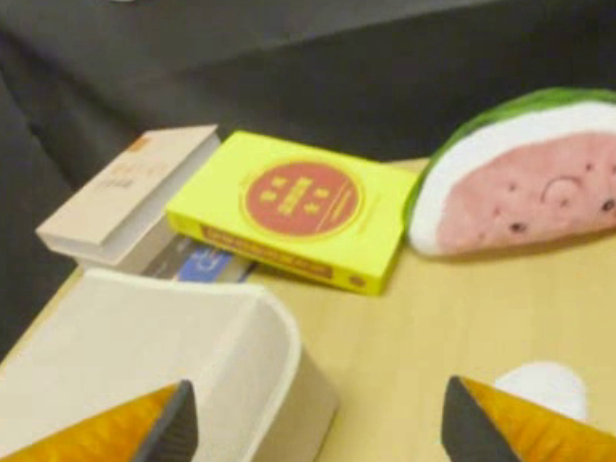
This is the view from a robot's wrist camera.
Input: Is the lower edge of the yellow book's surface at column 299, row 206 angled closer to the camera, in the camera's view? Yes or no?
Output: yes
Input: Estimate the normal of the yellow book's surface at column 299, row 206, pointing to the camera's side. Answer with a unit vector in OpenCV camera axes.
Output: [-0.07, -0.64, -0.77]
